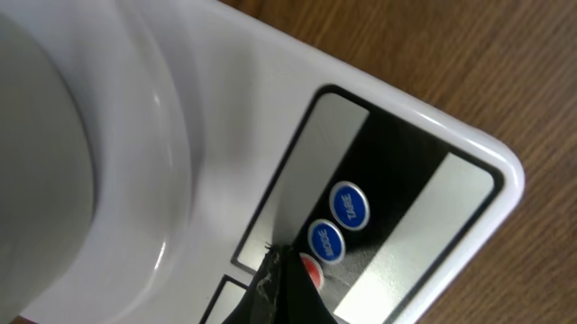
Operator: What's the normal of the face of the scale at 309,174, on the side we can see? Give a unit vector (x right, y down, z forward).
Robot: [-0.23, 0.23, -0.95]
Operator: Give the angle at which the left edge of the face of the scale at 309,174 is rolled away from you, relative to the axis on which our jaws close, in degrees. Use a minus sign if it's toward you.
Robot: 13
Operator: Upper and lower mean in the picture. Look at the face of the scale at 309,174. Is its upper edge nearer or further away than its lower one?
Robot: Nearer.
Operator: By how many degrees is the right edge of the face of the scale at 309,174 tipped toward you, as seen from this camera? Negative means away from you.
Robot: 10
